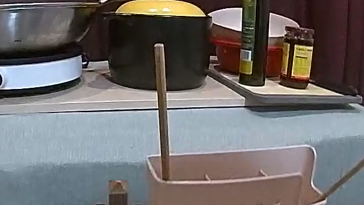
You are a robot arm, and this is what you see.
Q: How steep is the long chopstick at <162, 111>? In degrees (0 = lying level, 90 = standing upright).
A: 75 degrees
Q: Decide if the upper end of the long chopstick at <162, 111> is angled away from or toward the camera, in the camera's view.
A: toward
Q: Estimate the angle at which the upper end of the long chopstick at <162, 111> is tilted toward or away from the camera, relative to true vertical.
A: toward by 14 degrees
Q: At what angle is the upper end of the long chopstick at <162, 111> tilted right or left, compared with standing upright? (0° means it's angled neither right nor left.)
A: left by 5 degrees
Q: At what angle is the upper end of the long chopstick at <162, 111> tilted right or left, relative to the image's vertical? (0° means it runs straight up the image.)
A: left by 3 degrees
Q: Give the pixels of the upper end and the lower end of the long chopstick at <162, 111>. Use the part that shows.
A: <158, 43> and <165, 180>
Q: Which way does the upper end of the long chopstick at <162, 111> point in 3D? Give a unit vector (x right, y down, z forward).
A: [-0.02, -0.88, -0.47]
